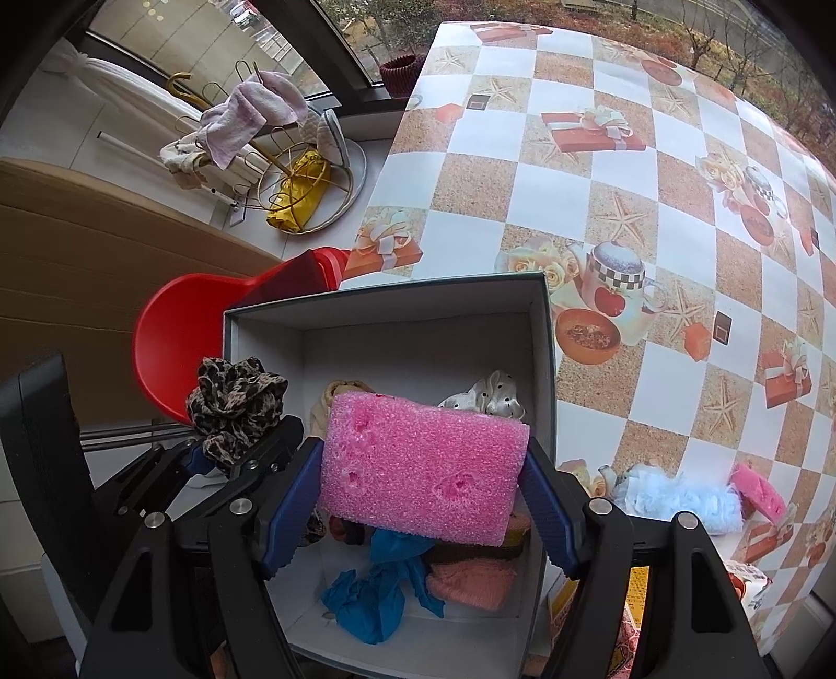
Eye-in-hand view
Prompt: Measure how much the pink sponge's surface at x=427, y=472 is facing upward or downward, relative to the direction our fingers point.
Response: 19 deg up

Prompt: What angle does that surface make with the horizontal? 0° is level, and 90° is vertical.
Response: 13 deg

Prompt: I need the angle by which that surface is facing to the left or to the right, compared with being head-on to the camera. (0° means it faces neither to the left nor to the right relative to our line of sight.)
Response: 2 deg left

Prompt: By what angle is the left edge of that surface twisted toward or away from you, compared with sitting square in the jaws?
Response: 3 deg away

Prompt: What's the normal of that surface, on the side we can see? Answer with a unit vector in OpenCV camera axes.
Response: [-0.06, -0.14, -0.99]

